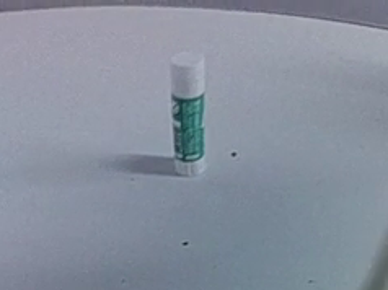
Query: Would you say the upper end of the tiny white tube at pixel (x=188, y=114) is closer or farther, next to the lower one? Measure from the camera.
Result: Closer
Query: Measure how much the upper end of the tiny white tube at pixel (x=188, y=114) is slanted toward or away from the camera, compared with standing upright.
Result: Away by 1 degree
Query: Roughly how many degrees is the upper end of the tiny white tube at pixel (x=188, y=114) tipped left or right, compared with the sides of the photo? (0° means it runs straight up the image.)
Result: Left by 1 degree
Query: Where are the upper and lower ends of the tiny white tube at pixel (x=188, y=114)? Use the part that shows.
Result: (x=188, y=52) and (x=189, y=175)
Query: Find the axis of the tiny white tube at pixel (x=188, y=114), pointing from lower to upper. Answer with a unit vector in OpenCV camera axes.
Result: [-0.03, -0.83, -0.56]
